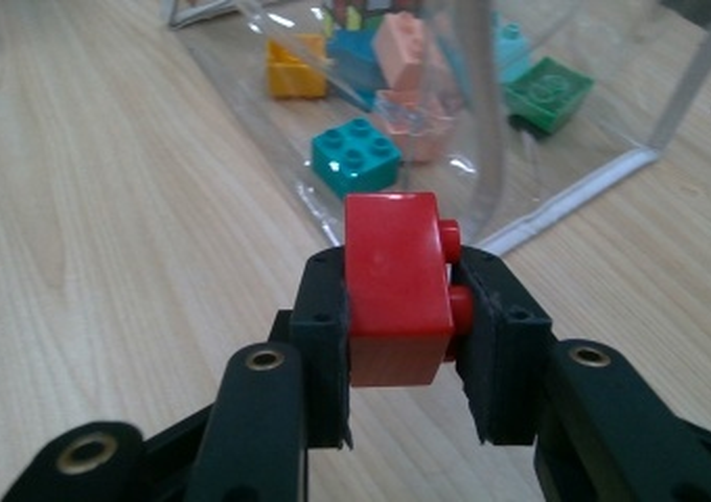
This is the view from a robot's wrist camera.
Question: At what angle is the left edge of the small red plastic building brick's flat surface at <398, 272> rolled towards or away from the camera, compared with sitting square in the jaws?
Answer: 2° away

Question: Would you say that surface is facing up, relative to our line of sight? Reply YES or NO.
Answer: YES

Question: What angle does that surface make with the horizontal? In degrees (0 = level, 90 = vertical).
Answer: 8°

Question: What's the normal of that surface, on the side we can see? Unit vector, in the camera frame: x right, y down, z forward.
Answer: (-0.04, -0.54, -0.84)

